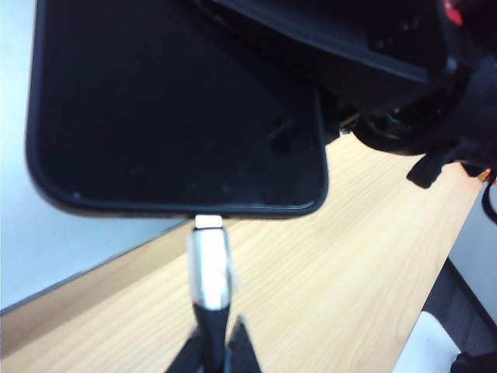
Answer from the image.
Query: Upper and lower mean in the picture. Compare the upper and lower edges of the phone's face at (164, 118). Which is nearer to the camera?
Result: The lower edge
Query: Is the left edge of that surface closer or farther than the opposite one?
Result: Closer
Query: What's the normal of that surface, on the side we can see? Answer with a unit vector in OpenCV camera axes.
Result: x=0.47, y=-0.27, z=-0.84
